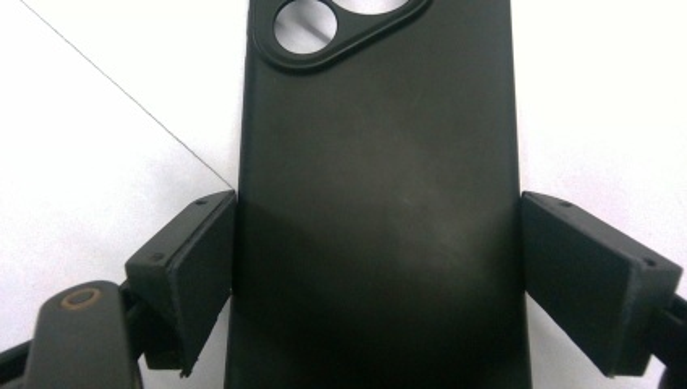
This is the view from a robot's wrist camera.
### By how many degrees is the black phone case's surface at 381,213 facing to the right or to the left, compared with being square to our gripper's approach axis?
1 deg to the left

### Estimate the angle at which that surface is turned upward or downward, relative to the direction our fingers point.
22 deg upward

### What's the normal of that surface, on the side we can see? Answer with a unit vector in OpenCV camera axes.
x=-0.01, y=-0.06, z=-1.00

